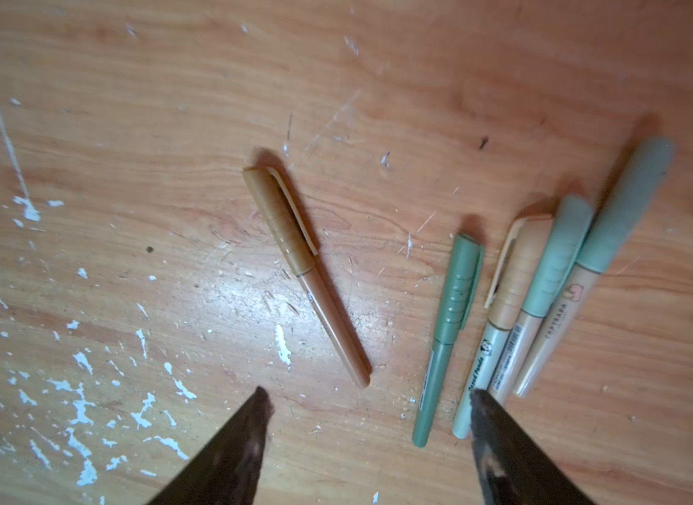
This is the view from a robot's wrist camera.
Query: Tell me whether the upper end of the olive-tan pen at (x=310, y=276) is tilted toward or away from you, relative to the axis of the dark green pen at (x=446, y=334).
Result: Away from me.
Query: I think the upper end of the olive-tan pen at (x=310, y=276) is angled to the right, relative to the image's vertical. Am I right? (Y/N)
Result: N
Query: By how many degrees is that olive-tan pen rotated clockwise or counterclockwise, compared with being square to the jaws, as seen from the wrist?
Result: Counterclockwise by 24°.
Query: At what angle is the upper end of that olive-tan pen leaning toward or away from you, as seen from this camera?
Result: Toward me by 19°.
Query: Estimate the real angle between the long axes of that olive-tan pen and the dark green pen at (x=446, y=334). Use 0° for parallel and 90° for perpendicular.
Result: 33°.
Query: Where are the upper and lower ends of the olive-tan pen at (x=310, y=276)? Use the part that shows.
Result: (x=252, y=165) and (x=367, y=386)
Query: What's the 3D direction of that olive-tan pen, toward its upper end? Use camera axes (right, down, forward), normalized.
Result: x=-0.43, y=-0.86, z=-0.26
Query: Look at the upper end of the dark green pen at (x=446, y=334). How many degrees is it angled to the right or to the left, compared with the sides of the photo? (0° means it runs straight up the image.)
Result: To the right by 15°.
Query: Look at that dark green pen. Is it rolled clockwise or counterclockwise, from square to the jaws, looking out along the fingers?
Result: Clockwise.
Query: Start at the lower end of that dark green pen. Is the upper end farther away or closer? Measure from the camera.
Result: Closer.
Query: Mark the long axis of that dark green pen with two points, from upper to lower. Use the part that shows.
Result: (x=473, y=236) and (x=415, y=445)
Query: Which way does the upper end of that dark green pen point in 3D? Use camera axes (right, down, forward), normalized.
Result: x=0.11, y=-0.92, z=-0.39
